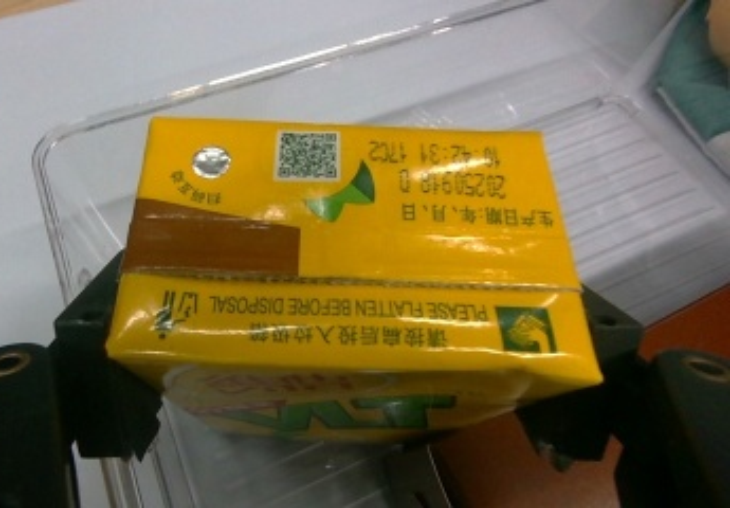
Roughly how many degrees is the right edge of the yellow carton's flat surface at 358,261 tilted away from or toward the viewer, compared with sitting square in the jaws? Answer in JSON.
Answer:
{"direction": "none", "degrees": 0}
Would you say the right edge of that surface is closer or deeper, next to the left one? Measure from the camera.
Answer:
Deeper
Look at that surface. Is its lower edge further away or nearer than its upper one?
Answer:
Nearer
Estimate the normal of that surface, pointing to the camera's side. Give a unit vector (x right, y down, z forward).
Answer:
(0.17, -0.41, -0.89)
